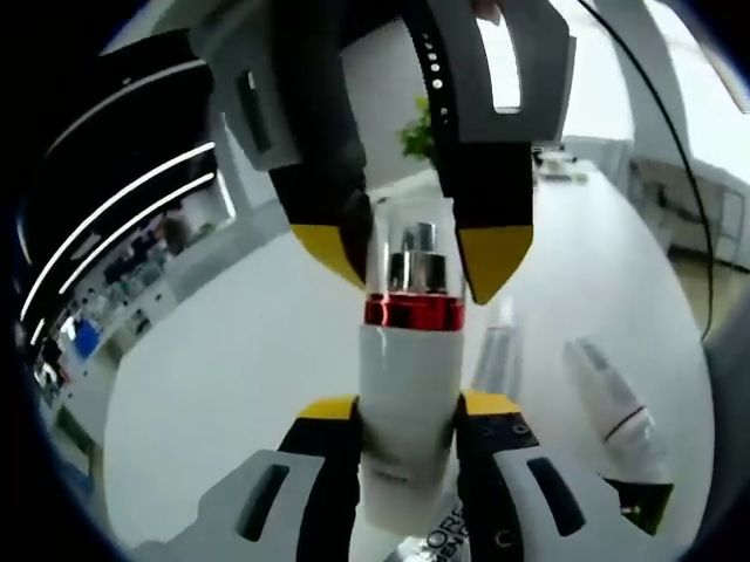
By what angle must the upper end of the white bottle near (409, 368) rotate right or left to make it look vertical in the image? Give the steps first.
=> Ends: upper (416, 198); lower (398, 534)
Result: turn it left by 3 deg
